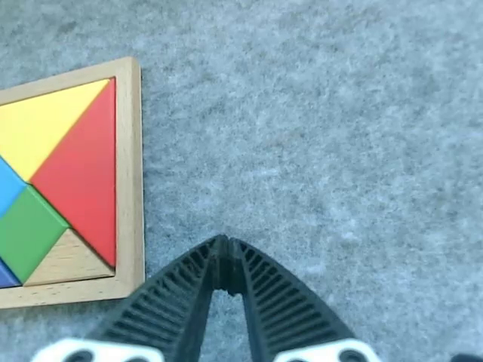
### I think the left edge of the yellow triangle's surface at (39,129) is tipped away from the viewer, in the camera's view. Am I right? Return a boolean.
true

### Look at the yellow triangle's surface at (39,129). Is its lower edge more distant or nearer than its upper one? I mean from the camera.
nearer

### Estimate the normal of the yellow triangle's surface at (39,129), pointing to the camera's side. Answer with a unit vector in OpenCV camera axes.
(-0.26, -0.26, -0.93)

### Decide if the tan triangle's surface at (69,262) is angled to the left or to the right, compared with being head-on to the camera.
left

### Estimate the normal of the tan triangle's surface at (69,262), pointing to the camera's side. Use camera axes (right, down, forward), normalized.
(-0.25, -0.19, -0.95)

